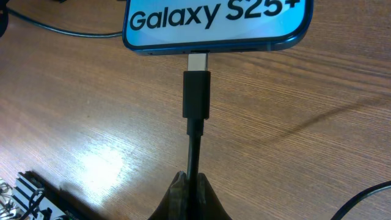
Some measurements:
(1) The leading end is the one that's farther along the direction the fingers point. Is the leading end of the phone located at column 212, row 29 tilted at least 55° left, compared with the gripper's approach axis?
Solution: yes
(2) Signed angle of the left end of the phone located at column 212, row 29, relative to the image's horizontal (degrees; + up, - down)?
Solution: 0
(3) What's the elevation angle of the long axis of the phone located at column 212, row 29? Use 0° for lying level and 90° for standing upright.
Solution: 3°
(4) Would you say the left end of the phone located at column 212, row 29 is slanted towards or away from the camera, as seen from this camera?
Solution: away
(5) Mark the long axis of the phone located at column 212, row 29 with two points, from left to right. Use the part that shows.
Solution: column 121, row 30 and column 309, row 29
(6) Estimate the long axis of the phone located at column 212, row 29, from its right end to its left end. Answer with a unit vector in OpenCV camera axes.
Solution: [-0.92, -0.14, 0.35]
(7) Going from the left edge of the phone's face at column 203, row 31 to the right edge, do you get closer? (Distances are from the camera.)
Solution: yes
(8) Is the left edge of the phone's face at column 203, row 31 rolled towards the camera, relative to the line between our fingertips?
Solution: no
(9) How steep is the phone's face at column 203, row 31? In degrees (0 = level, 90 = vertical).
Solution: 4°
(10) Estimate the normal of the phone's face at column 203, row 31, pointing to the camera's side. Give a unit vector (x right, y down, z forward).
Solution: [-0.35, -0.06, -0.93]
